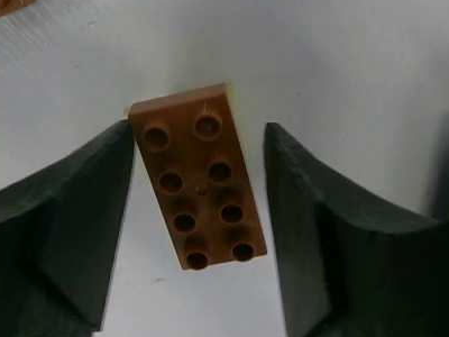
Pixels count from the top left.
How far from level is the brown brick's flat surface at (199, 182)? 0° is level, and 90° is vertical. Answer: 6 degrees
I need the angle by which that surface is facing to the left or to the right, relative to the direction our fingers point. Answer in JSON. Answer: {"direction": "none", "degrees": 0}
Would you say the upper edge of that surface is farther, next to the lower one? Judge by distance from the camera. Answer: No
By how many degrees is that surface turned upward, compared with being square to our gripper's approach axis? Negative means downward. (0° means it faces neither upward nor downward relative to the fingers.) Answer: 34
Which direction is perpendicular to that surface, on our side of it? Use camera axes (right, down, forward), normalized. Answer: x=0.02, y=0.47, z=-0.88
